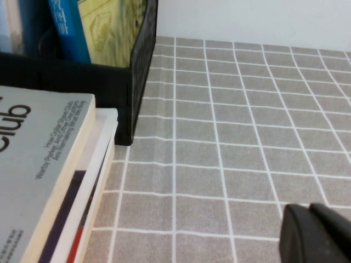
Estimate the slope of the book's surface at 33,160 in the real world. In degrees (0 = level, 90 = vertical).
1 degree

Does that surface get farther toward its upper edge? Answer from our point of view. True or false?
true

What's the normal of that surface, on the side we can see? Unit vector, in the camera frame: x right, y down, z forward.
[0.12, -0.77, -0.63]

